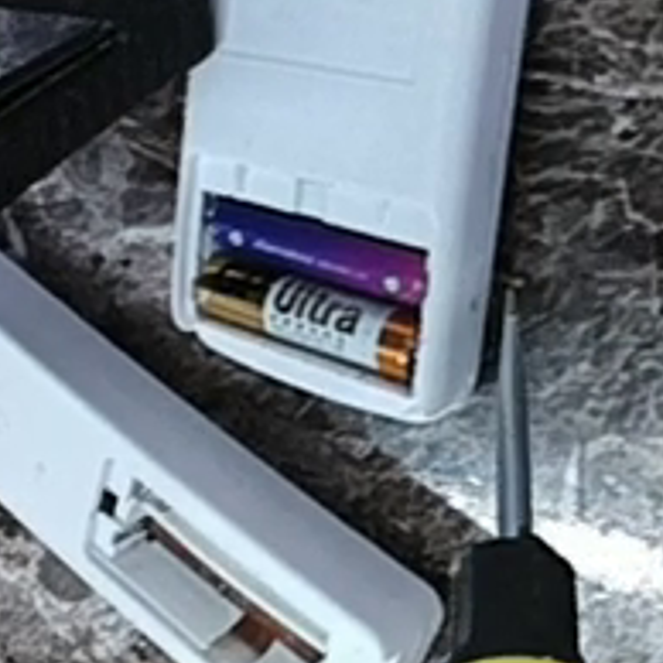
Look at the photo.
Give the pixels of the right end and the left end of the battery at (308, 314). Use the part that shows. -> (419, 349) and (198, 280)
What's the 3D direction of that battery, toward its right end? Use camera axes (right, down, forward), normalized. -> x=0.81, y=0.25, z=-0.53
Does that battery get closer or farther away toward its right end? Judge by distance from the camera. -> closer
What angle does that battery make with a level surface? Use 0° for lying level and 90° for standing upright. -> 1°
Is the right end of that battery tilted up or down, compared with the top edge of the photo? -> down
